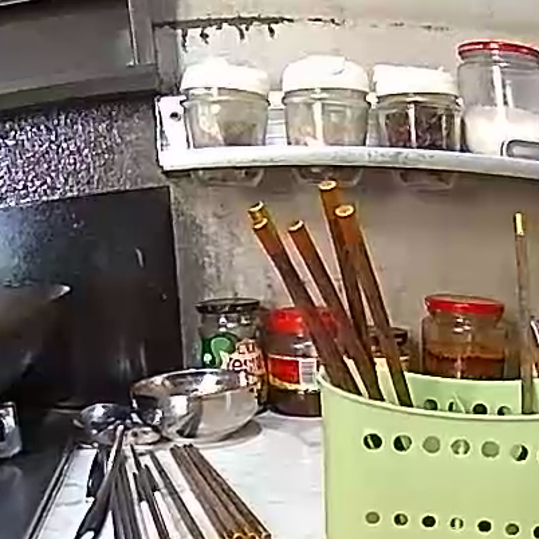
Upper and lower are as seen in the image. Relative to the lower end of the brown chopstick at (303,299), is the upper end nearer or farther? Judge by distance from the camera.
nearer
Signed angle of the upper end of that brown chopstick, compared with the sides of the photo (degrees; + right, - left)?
-28
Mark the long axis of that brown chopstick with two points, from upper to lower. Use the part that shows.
(251,205) and (352,394)
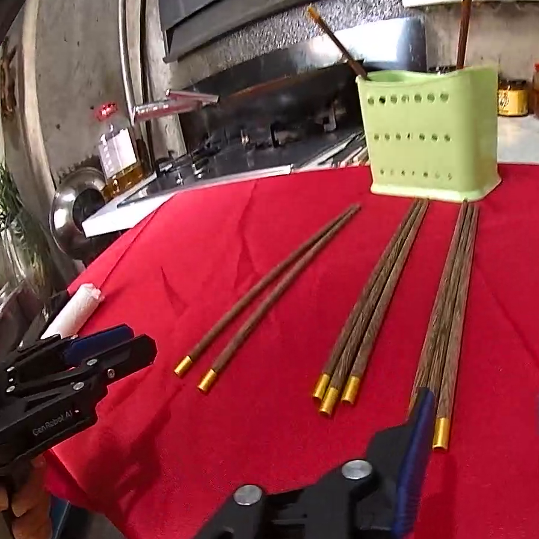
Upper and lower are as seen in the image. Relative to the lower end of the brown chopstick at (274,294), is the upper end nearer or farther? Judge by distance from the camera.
farther
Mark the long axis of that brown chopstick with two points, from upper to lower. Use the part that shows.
(359,205) and (201,391)
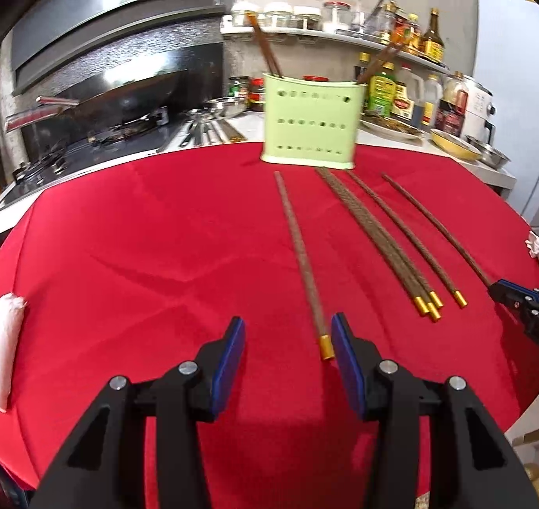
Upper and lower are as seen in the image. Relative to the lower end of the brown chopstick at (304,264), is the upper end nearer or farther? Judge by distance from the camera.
farther
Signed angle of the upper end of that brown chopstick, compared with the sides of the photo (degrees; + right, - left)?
-16
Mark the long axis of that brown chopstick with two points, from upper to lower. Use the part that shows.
(276,170) and (330,359)
